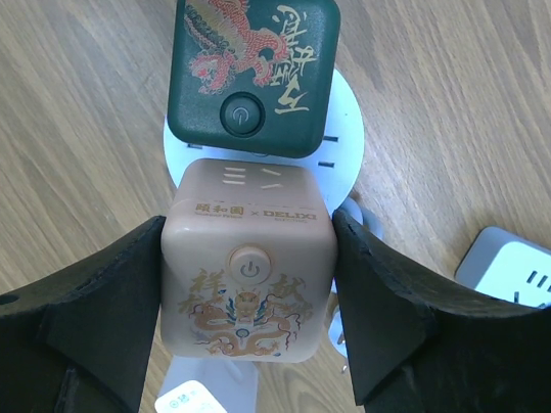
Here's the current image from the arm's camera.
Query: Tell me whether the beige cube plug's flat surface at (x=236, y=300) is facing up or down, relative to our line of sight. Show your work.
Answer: Normal (right, down, forward): [0.06, 0.47, -0.88]
Result: Down
